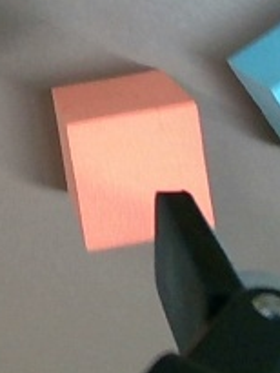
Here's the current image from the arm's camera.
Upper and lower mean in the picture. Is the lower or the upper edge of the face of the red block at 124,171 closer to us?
The upper edge.

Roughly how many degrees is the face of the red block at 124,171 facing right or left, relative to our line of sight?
12 degrees right.

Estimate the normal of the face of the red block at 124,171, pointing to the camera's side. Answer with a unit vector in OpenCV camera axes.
(0.21, 0.37, -0.90)

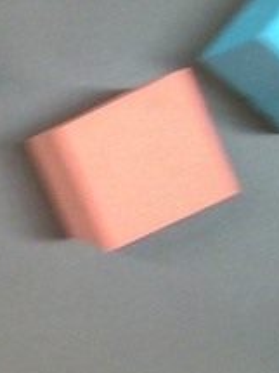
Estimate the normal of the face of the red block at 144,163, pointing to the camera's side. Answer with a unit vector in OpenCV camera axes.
(0.34, 0.01, -0.94)

